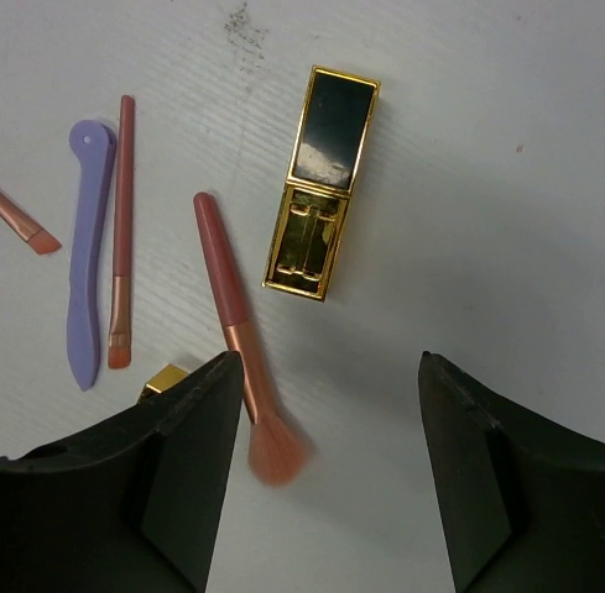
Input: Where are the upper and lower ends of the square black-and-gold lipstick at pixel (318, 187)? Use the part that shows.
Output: (349, 73) and (290, 293)
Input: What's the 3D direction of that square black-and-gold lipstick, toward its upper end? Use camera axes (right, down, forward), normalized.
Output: x=0.25, y=-0.94, z=-0.24
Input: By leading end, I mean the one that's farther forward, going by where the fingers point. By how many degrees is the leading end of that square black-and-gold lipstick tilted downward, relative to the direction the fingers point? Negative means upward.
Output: -54
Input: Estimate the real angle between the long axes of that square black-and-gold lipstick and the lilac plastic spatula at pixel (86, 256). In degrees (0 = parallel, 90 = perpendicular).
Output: 5°.
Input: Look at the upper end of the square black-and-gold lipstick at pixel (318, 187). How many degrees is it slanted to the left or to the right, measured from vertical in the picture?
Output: 15° to the right.
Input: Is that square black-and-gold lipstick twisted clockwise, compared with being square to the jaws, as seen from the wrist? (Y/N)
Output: Y
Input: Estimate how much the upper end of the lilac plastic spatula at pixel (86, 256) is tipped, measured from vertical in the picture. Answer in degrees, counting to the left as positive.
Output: -4
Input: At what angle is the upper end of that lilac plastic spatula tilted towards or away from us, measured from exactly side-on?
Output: 12° towards us.
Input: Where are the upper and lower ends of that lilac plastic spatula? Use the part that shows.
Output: (96, 121) and (77, 389)
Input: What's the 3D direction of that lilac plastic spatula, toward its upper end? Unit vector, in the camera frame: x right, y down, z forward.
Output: x=0.17, y=-0.96, z=-0.23
